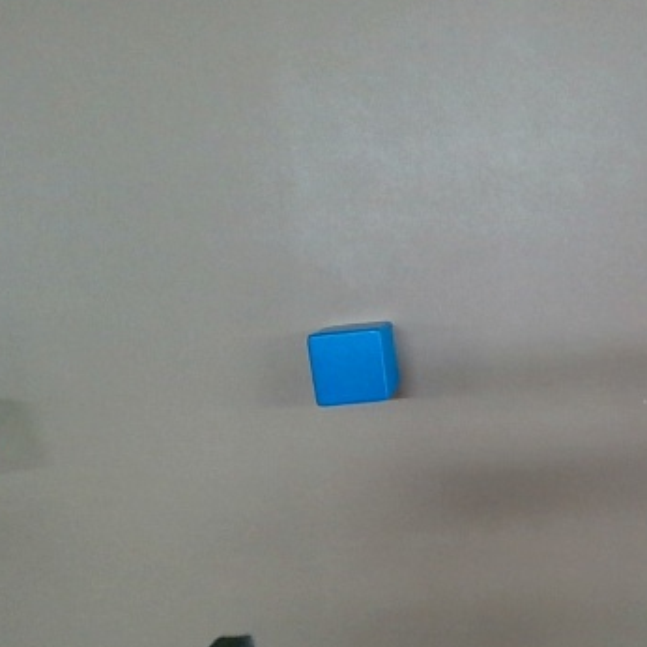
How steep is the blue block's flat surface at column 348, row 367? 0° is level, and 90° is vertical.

3°.

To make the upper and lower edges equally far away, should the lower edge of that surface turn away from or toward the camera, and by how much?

Turn it toward the camera by 7°.

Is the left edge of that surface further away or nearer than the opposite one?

Further away.

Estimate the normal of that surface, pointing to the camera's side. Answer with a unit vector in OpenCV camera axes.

(-0.23, 0.07, -0.97)

